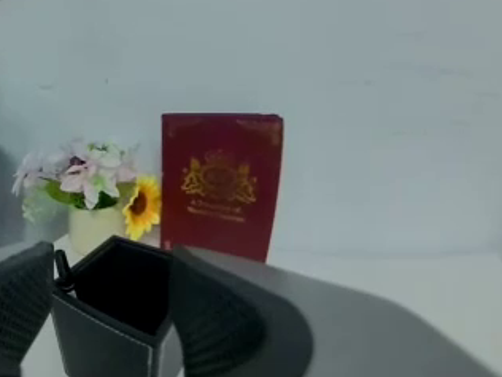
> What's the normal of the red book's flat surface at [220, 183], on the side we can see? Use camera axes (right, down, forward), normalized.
[-0.11, 0.30, -0.95]
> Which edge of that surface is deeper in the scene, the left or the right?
Left.
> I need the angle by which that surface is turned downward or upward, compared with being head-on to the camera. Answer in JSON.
{"direction": "down", "degrees": 17}
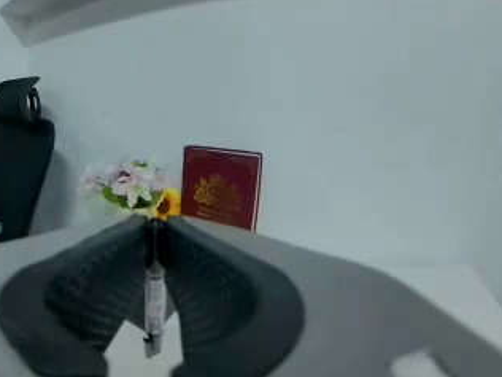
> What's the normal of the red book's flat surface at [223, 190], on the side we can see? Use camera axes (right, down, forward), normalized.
[-0.29, 0.24, -0.93]
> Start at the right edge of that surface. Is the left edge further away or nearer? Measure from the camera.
Further away.
